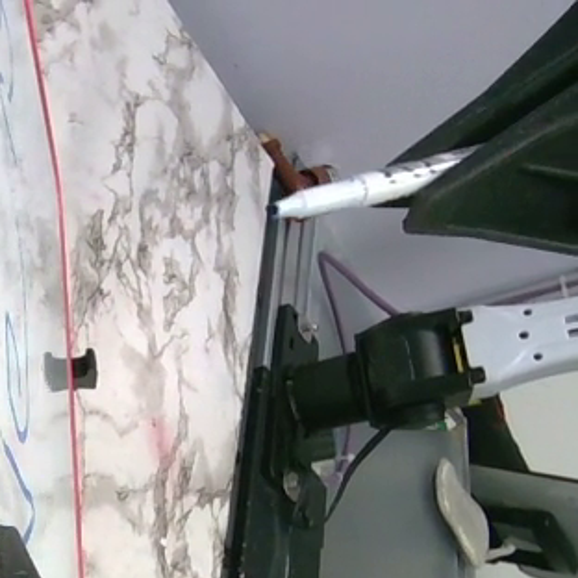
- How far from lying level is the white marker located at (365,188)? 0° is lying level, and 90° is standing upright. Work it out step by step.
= Ends: right (474,159); left (270,214)
Axis, left to right (right, down, forward): (0.81, -0.22, 0.54)
Up: (0.89, -0.31, -0.34)
Result: 37 degrees.
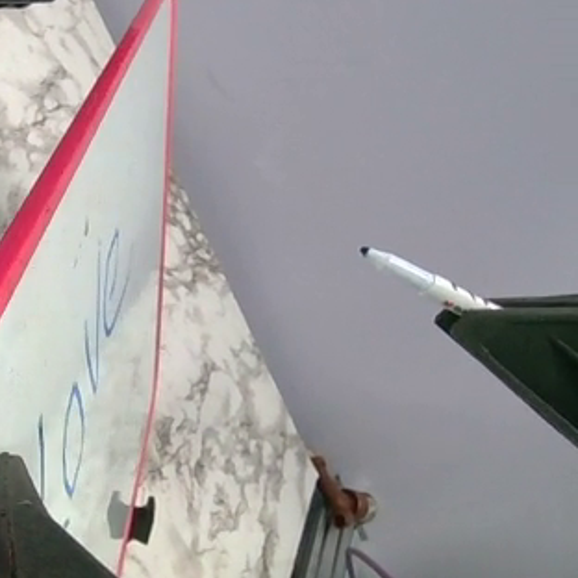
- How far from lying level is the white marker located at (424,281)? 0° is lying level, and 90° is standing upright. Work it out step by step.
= Ends: right (493,316); left (360,248)
Axis, left to right (right, down, forward): (0.85, 0.48, 0.20)
Up: (0.90, -0.37, -0.22)
Result: 33 degrees.
